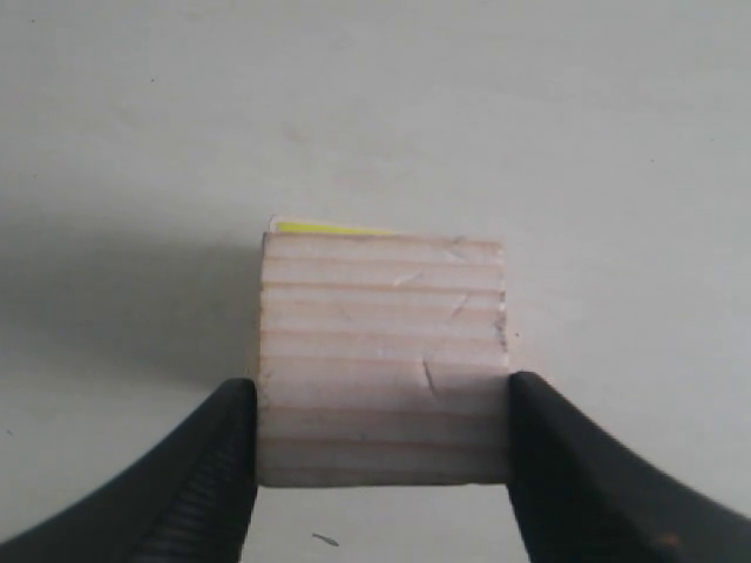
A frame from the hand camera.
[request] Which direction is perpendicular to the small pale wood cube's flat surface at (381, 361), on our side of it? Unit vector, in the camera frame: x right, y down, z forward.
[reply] x=0.03, y=-0.20, z=-0.98
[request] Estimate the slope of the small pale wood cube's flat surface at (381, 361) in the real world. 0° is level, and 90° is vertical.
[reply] 5°.
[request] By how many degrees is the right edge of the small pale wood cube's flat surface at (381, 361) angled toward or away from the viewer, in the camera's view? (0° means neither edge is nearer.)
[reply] 3° away from the viewer.
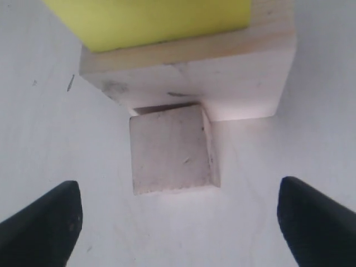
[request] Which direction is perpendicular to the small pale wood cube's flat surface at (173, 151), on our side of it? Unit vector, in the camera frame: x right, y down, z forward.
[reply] x=-0.24, y=-0.22, z=-0.95
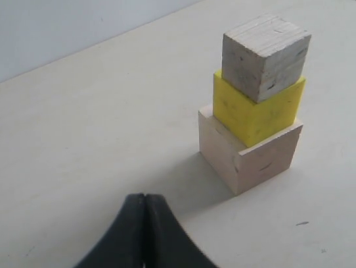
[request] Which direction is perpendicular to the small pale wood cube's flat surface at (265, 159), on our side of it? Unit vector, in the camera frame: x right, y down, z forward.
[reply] x=0.50, y=0.63, z=-0.59
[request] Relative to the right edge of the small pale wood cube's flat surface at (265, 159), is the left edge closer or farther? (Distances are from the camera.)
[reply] Closer.
